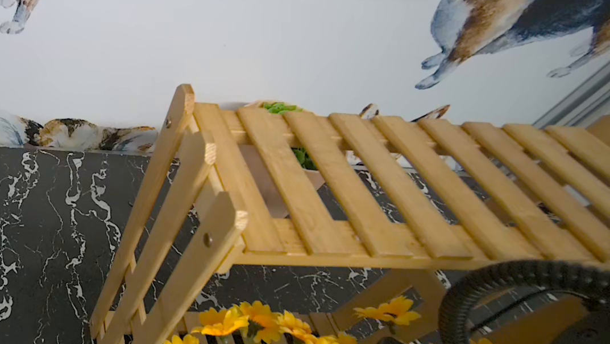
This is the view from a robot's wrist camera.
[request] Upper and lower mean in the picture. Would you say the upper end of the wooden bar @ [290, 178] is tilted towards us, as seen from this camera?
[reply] no
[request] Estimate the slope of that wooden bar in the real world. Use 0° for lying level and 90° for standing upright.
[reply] 2 deg
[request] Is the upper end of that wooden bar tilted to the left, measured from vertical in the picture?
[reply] yes
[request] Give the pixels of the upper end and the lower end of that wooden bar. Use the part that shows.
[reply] [249, 103] and [334, 258]
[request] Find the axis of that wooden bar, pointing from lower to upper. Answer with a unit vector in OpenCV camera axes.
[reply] [-0.40, -0.73, 0.55]
